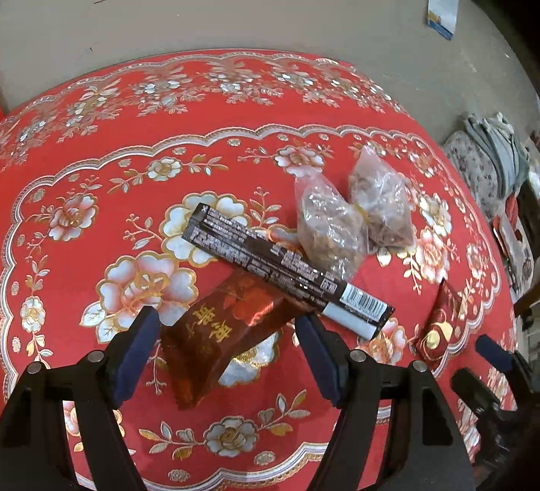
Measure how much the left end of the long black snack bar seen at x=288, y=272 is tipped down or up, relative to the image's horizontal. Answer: 29 deg up
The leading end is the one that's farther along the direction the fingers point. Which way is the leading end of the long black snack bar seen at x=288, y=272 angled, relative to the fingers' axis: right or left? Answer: left
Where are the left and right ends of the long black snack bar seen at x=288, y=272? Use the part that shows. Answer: x=190, y=217 and x=384, y=327
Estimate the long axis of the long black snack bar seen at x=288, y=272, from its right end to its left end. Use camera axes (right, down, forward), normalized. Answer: (-0.88, -0.48, 0.07)
